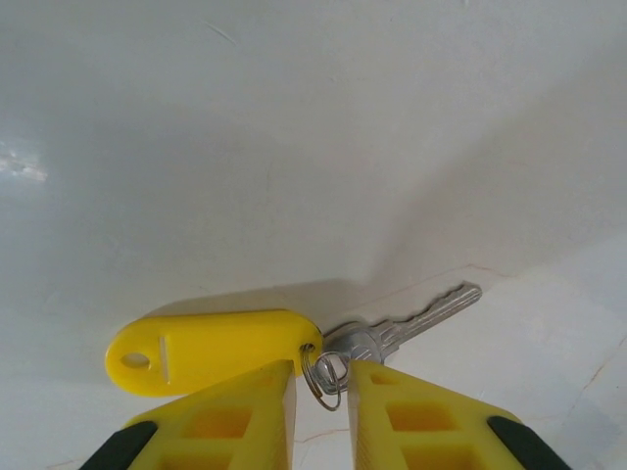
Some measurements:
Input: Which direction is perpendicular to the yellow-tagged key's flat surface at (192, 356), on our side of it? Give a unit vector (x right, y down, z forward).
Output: x=0.27, y=0.40, z=-0.88
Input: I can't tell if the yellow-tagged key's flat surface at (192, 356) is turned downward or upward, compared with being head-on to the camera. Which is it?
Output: down
